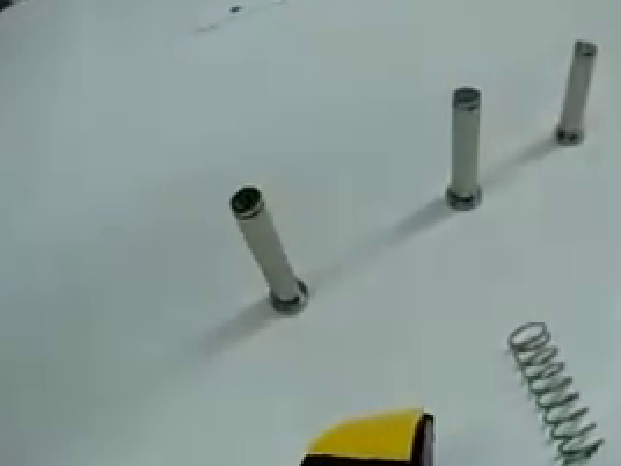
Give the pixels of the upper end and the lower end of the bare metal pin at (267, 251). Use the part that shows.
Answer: (241, 188) and (296, 312)
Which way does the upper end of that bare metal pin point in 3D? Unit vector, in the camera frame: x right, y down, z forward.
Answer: [-0.21, -0.64, -0.73]
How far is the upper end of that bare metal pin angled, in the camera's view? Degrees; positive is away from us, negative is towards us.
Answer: -48
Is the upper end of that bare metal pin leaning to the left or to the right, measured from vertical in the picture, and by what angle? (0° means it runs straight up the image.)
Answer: 24° to the left
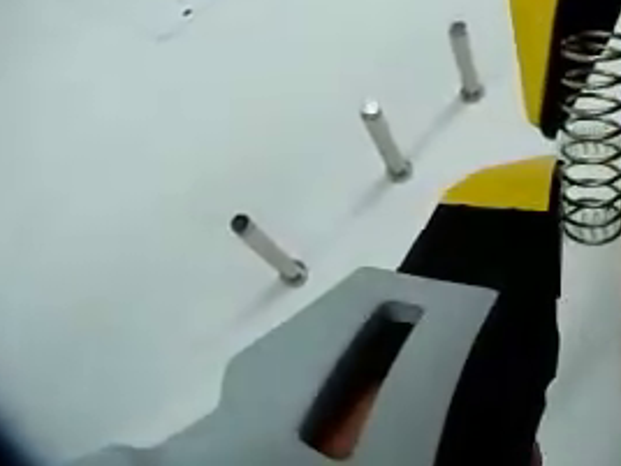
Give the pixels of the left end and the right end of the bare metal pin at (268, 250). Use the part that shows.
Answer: (234, 217) and (303, 282)
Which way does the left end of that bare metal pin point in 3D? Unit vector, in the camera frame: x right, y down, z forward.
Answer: [-0.39, -0.45, -0.80]
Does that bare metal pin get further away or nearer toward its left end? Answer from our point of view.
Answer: Nearer
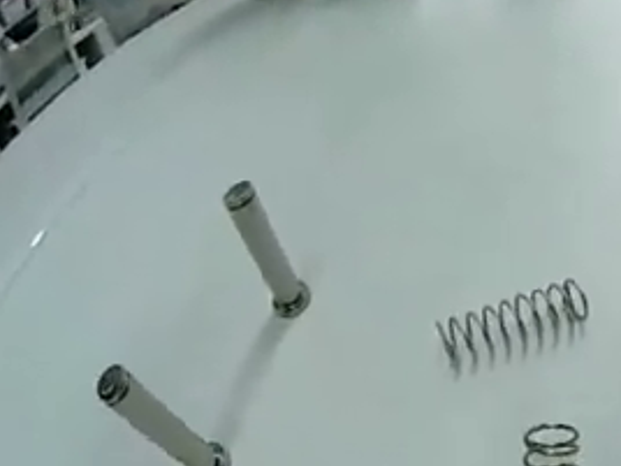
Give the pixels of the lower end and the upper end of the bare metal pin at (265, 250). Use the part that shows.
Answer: (299, 313) and (235, 186)
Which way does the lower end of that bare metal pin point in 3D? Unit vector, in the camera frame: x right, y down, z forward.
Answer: [0.32, 0.72, 0.62]
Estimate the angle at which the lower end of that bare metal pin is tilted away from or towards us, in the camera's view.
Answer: 38° away from us
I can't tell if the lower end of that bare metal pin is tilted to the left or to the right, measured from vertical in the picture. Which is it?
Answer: To the right
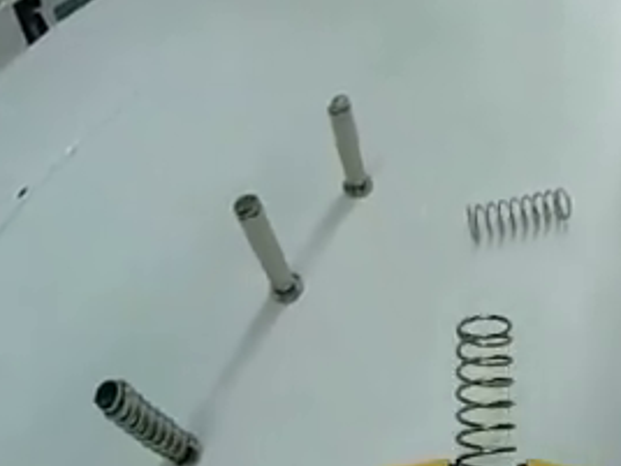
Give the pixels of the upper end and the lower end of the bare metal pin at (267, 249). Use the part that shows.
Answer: (242, 196) and (294, 300)
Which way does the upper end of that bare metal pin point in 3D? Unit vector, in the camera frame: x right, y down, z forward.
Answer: [-0.26, -0.66, -0.70]
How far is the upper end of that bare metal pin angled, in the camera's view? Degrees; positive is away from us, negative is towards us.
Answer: -45
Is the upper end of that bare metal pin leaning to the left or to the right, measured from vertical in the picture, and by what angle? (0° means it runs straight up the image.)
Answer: 26° to the left
